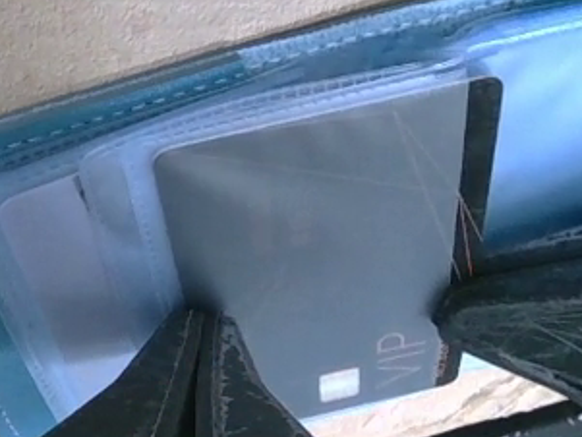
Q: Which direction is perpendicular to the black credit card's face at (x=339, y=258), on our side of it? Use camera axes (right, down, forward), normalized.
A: (0.30, 0.66, -0.69)
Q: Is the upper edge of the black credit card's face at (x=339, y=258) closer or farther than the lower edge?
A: closer
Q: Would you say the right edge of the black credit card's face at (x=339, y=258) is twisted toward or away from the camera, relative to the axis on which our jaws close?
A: away from the camera
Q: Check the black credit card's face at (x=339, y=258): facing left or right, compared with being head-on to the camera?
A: right
